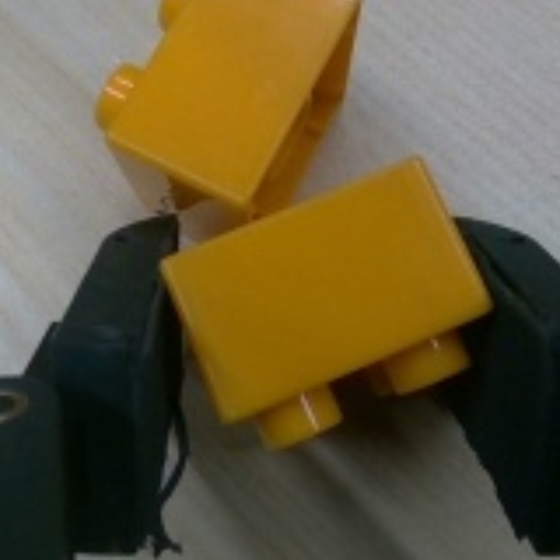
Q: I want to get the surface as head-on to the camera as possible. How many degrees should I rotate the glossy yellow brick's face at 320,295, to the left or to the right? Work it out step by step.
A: Normal (right, down, forward): [0.03, -0.08, -1.00]
Result: turn it to the left by 5 deg
